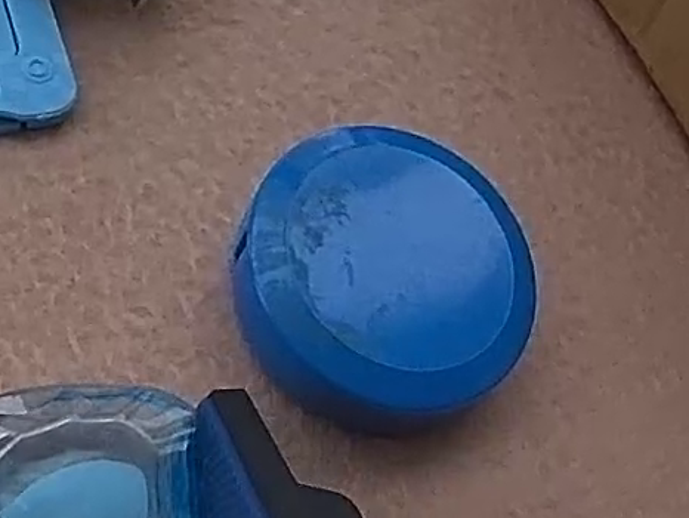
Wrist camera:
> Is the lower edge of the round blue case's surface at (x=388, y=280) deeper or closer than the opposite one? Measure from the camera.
Closer
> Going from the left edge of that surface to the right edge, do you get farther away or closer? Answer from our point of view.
Farther away
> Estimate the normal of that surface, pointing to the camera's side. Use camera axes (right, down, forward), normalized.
x=0.31, y=-0.45, z=-0.84
